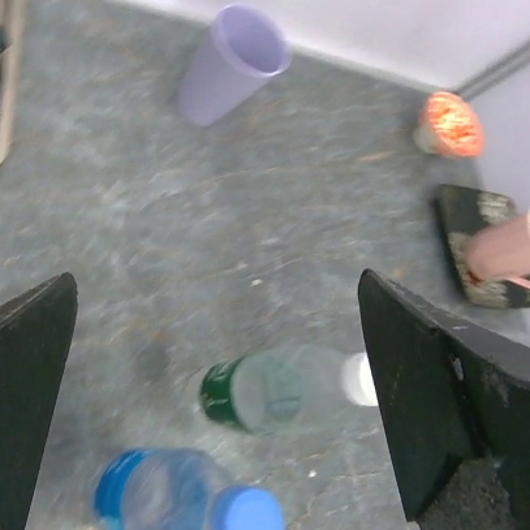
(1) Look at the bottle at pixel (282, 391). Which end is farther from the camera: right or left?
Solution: Left
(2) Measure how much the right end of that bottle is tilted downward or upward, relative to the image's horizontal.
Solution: 3° up
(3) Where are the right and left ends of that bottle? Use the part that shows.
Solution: (375, 385) and (192, 396)
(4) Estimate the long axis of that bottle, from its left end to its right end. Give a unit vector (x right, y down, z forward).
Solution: (0.69, -0.22, -0.69)
